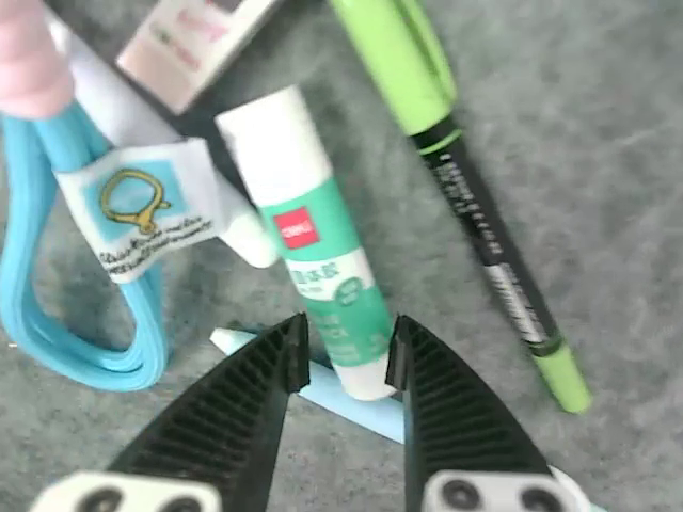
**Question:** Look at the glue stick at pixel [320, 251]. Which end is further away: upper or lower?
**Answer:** the lower end

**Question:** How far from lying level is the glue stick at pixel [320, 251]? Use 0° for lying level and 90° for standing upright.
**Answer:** 3°

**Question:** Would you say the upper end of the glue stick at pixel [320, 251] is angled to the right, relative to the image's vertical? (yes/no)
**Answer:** no

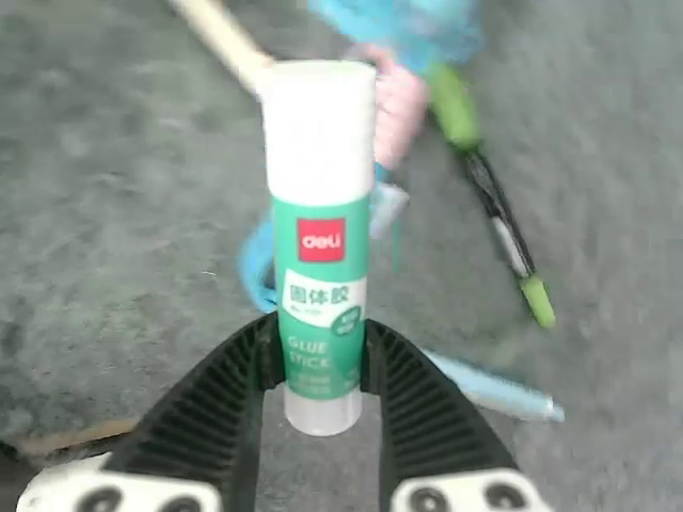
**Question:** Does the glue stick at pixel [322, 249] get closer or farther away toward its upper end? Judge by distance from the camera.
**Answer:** closer

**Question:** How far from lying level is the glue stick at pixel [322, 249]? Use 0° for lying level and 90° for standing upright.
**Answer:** 18°

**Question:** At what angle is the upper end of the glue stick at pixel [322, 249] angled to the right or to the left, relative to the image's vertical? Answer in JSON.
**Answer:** {"direction": "none", "degrees": 0}

